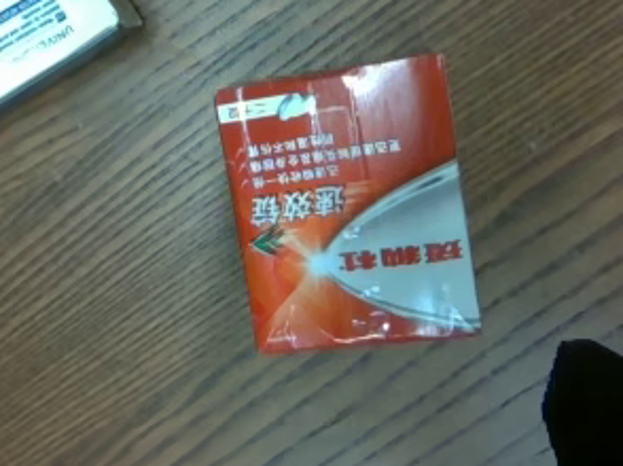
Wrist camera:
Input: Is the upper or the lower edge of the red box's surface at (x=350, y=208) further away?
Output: The lower edge
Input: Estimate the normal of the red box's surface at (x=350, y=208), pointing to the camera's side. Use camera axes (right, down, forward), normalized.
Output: [-0.02, 0.22, -0.98]
